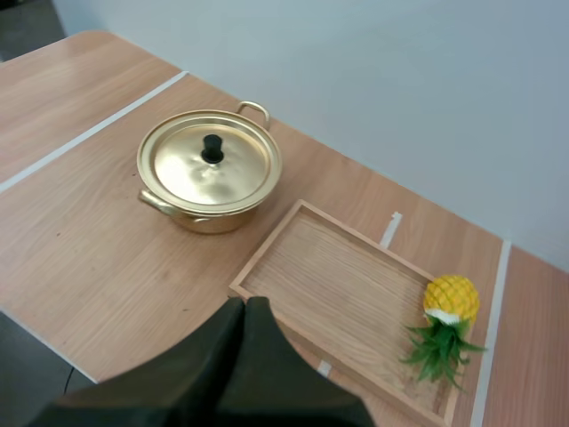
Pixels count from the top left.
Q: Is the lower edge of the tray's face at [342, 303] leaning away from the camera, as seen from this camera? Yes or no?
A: No
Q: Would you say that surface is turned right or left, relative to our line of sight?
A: Right
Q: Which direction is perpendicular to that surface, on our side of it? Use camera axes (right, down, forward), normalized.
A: [0.16, -0.59, -0.79]
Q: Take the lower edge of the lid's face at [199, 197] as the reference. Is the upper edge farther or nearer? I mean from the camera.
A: Farther
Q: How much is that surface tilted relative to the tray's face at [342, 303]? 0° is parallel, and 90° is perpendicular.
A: 0°
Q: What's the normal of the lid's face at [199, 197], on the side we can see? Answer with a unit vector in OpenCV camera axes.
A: [0.15, -0.58, -0.80]
